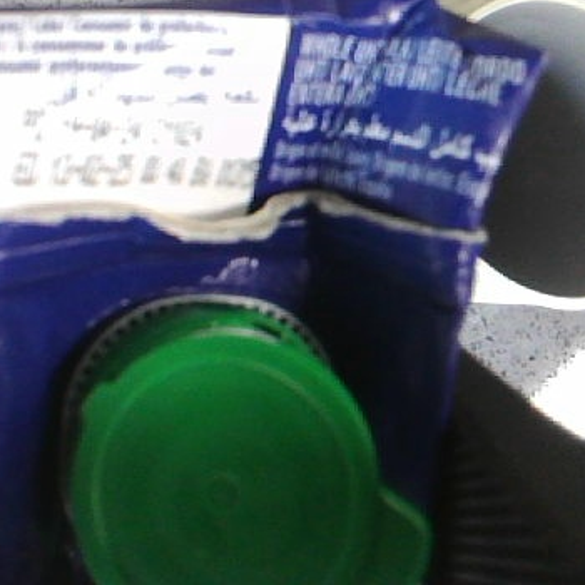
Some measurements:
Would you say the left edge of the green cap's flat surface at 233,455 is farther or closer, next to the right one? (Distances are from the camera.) Closer
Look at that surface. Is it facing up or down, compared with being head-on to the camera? Down
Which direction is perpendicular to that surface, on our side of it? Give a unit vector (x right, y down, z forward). [0.21, 0.23, -0.95]
